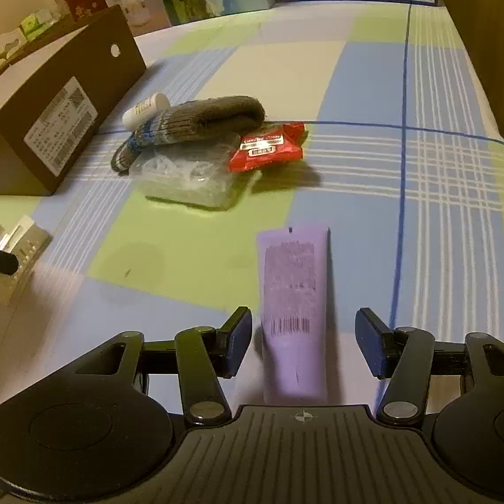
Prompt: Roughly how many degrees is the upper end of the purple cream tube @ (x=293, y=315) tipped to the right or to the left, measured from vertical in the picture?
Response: To the left by 1 degree.

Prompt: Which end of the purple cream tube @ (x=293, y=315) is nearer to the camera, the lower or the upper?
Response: The lower end.

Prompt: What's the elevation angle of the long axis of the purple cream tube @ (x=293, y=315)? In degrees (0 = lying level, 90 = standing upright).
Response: 1 degree.

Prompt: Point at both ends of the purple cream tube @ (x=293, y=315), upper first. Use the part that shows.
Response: (x=292, y=224) and (x=294, y=405)

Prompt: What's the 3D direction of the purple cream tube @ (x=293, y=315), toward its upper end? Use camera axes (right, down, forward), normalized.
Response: (0.05, -0.87, 0.49)

